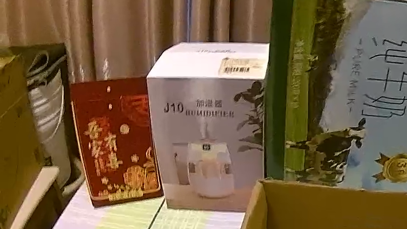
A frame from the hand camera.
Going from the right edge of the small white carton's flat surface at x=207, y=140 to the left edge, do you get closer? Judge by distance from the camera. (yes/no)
No
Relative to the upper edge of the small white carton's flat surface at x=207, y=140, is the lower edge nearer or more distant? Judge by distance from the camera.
More distant
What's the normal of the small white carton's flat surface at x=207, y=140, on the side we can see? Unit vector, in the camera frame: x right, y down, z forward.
x=-0.21, y=0.44, z=-0.87
